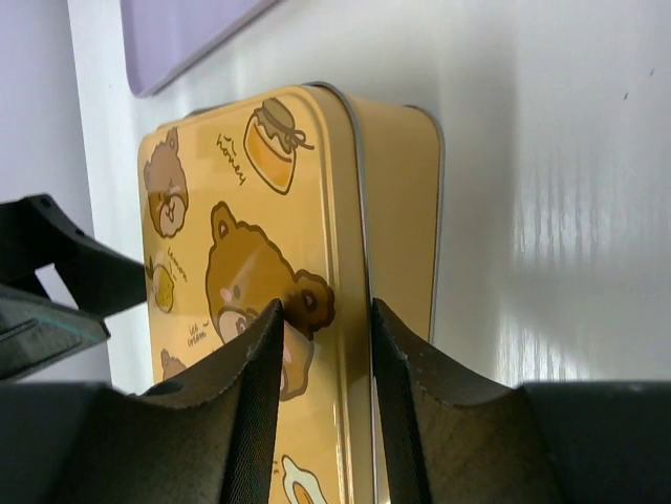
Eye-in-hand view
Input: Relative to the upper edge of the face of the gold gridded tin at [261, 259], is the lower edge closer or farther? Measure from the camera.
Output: Farther
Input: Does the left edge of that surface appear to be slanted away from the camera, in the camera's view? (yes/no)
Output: Yes
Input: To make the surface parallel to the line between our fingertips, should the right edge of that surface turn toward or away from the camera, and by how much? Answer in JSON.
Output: {"turn": "away", "degrees": 46}
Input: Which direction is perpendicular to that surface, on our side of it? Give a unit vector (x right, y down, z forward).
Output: [-0.71, 0.11, -0.69]
